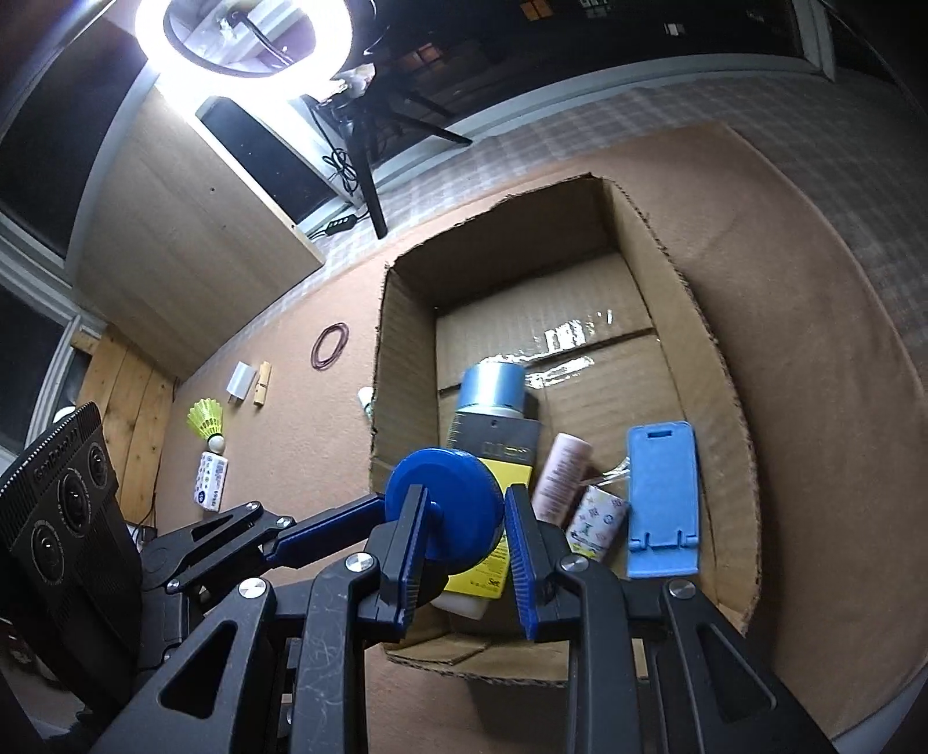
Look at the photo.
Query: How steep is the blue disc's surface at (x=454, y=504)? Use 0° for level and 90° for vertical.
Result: 12°
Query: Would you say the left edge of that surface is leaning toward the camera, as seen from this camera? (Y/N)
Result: N
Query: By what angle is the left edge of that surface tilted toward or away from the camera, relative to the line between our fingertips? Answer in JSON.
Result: {"direction": "away", "degrees": 24}
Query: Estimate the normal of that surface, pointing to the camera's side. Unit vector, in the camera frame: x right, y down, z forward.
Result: [-0.40, -0.24, -0.88]
